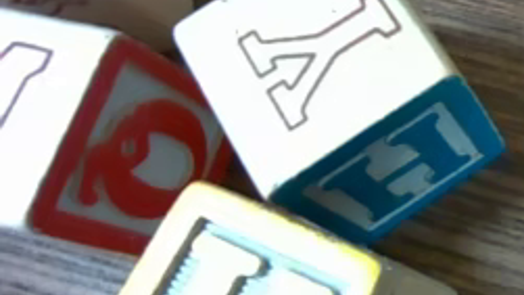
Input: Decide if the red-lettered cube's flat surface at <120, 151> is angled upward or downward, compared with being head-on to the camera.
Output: down
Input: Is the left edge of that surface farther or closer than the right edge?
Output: closer
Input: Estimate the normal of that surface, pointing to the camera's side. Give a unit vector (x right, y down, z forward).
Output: (0.77, 0.16, -0.61)
